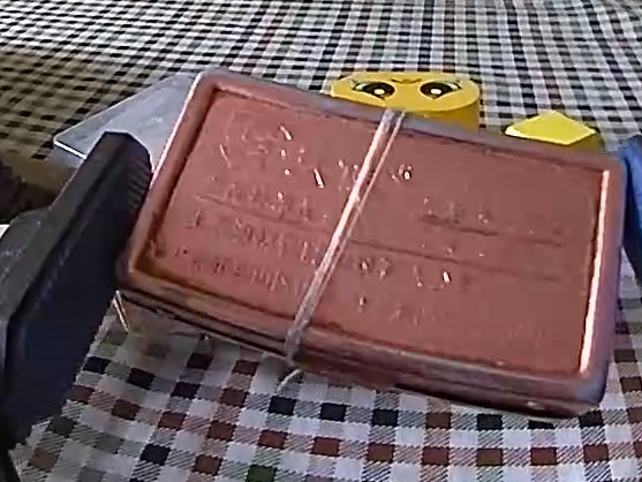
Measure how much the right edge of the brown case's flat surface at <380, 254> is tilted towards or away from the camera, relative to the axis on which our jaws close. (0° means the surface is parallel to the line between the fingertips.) 0 deg.
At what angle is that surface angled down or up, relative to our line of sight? Up by 19 deg.
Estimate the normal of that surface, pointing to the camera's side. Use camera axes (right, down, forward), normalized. x=-0.07, y=-0.35, z=-0.94
